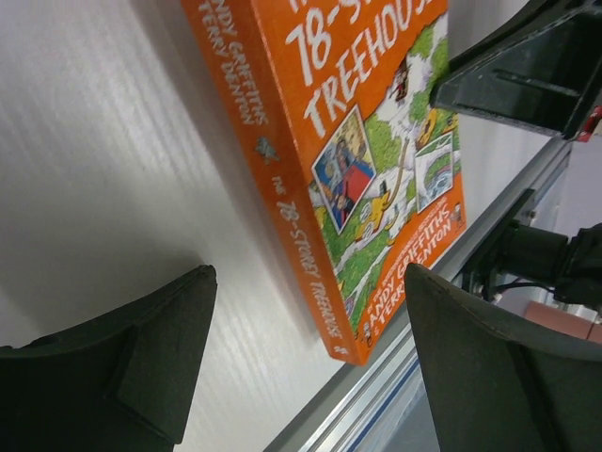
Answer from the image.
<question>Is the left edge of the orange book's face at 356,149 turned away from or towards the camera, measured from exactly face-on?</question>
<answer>Towards.</answer>
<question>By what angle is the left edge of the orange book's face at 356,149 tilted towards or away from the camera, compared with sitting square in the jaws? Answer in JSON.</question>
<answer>{"direction": "towards", "degrees": 50}</answer>
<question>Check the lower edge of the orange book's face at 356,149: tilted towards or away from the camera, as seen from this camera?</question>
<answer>Away.</answer>
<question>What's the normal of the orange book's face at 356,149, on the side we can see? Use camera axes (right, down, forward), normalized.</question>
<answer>x=0.74, y=0.23, z=-0.62</answer>
